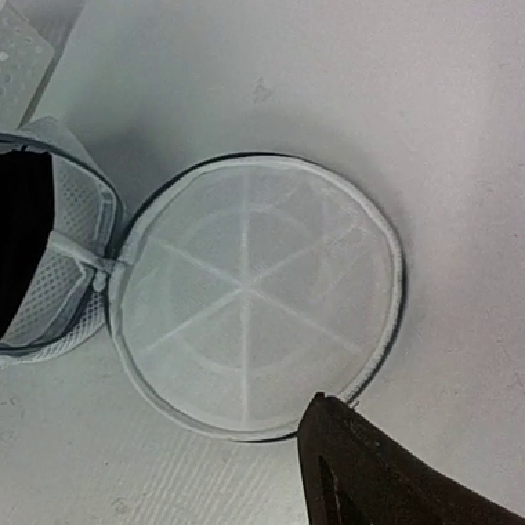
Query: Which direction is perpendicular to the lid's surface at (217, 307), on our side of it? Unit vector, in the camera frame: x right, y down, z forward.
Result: (0.08, -0.08, -0.99)
